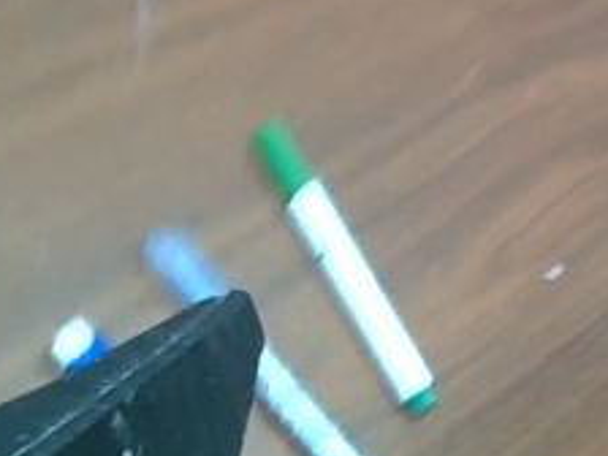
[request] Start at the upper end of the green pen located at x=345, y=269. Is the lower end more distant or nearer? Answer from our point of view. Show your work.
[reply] Ends: lower x=429, y=411; upper x=262, y=125
Axis, upper to lower (right, down, forward): (0.47, 0.83, -0.29)
Result: nearer
